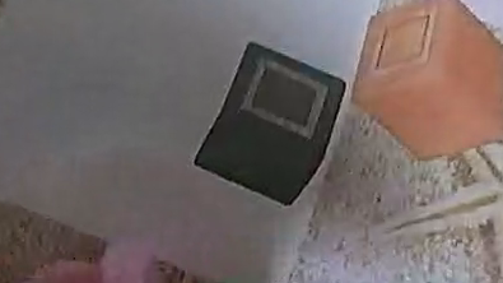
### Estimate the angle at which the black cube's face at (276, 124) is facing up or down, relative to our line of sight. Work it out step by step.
Normal (right, down, forward): [0.07, -0.15, -0.99]
Result: 10° up

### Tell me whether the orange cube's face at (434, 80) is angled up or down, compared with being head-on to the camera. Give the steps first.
Normal (right, down, forward): [0.07, -0.16, -0.98]
Result: Up

